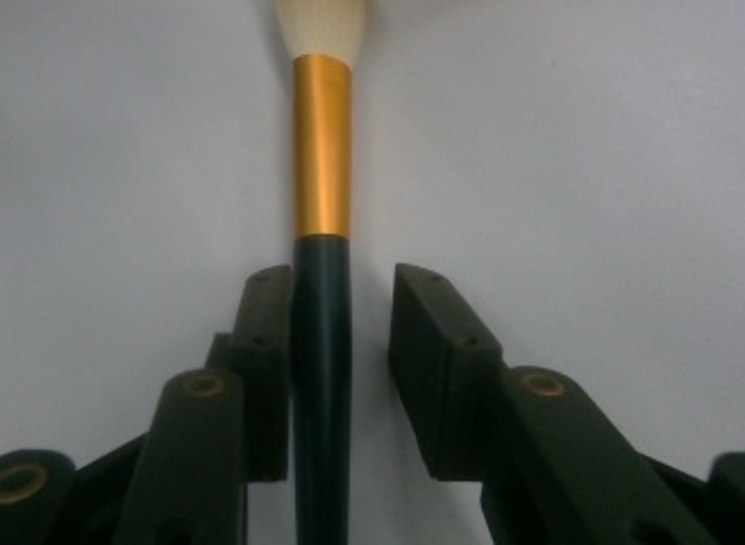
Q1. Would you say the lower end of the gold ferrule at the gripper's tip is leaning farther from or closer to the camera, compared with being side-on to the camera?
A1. Closer

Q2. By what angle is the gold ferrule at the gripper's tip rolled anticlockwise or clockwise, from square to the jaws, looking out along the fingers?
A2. Clockwise by 1°

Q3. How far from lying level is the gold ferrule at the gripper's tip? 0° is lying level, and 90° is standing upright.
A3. 4°

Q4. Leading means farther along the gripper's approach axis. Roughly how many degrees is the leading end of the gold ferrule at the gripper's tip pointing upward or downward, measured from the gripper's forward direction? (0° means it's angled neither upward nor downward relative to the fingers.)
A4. Up by 60°

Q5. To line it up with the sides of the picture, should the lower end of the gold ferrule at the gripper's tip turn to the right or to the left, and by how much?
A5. 0°

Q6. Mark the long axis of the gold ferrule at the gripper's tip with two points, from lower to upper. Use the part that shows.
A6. (322,237) and (322,55)

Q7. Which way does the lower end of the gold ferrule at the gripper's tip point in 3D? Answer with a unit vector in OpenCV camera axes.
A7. (0.02, 0.98, -0.21)

